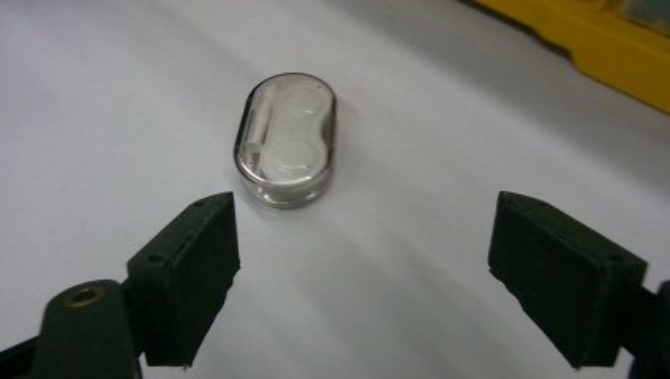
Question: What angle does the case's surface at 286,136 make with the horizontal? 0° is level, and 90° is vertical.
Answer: 3°.

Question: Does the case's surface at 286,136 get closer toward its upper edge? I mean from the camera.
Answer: No.

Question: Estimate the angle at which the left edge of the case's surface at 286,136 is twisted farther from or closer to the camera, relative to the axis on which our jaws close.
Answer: 0°.

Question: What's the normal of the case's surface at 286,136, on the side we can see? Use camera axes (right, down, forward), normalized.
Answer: (0.00, -0.47, -0.88)

